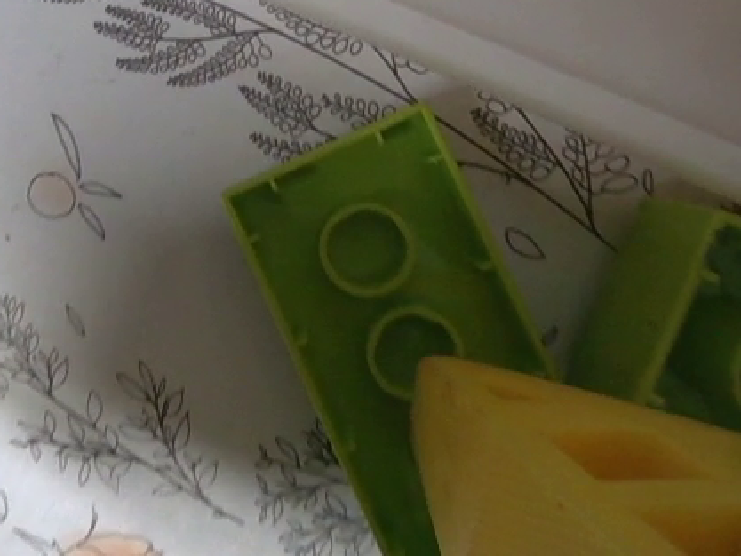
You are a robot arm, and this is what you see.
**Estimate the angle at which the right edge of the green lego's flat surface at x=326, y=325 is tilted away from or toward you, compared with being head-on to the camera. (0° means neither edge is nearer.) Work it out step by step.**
Normal (right, down, forward): [0.16, 0.15, -0.98]
Result: 6 degrees away.

